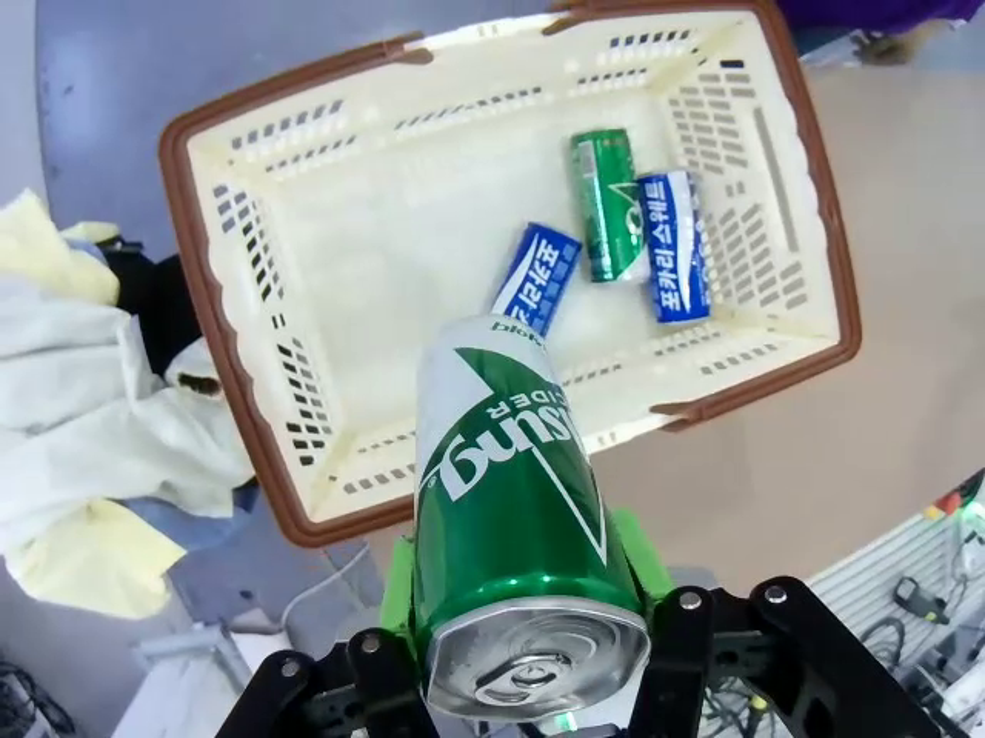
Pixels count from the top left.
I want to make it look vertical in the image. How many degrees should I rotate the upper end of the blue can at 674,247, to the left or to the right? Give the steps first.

Ends: upper 663,172; lower 683,322
Result: Turn it right by 8 degrees

